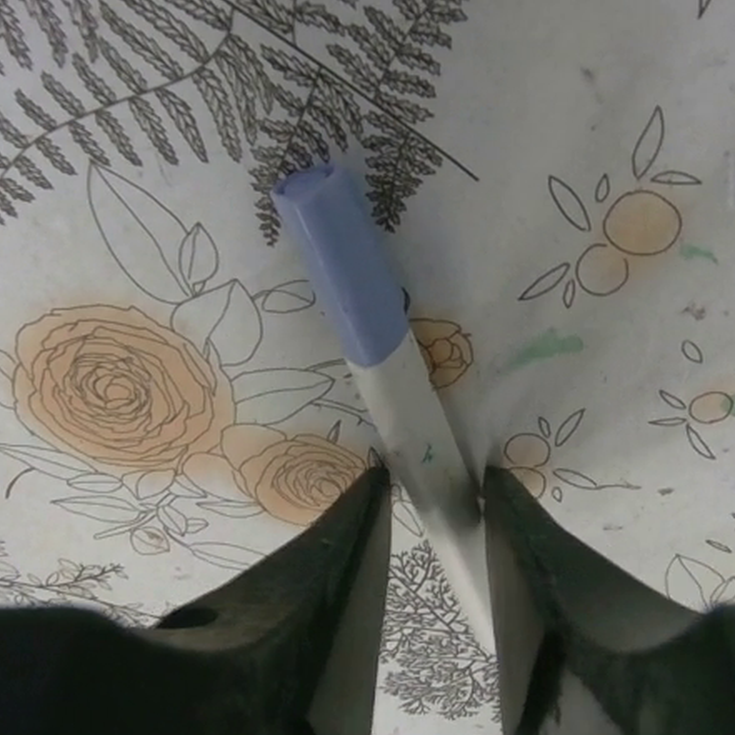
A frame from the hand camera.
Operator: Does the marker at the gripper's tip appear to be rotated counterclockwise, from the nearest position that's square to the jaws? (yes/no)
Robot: yes
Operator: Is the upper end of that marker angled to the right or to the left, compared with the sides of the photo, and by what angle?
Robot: left by 22 degrees
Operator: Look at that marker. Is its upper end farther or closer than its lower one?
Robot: closer
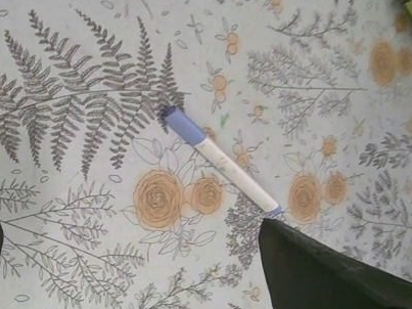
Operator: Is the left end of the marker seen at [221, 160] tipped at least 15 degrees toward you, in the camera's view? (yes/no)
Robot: yes
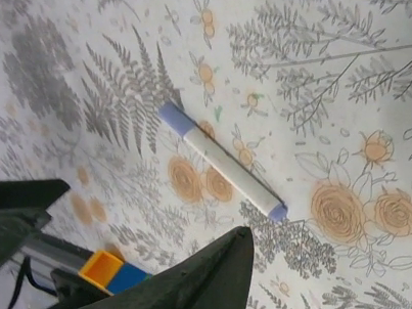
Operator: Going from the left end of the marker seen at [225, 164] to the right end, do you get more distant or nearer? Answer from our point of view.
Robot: nearer
